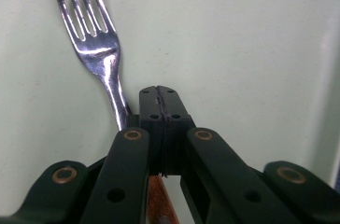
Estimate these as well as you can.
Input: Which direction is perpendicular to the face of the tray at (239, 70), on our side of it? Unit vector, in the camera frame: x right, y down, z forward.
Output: [0.20, -0.03, -0.98]
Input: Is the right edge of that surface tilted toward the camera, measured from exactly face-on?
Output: no
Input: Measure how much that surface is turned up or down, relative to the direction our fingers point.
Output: 19° up
